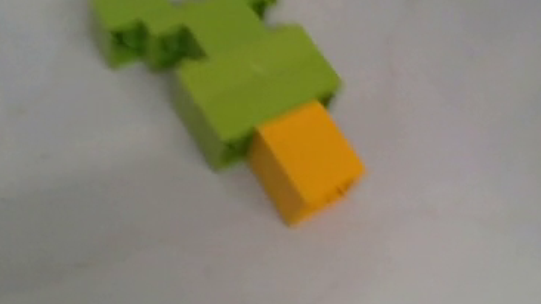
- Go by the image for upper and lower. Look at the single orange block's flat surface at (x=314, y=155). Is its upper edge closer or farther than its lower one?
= Farther
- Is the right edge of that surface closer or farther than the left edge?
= Farther
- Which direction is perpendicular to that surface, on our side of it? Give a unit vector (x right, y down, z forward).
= [0.18, -0.41, -0.89]
